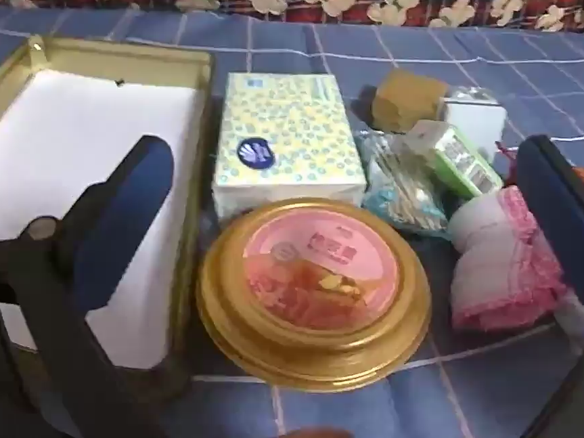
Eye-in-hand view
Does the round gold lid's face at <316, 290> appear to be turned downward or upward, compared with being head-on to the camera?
Up.
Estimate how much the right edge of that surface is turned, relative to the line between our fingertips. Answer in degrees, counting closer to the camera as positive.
-9
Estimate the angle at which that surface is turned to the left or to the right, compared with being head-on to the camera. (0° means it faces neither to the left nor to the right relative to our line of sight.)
Right by 8 deg.
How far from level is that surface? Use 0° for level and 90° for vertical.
1 deg.
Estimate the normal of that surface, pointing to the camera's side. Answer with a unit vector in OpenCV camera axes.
[0.09, -0.64, -0.76]
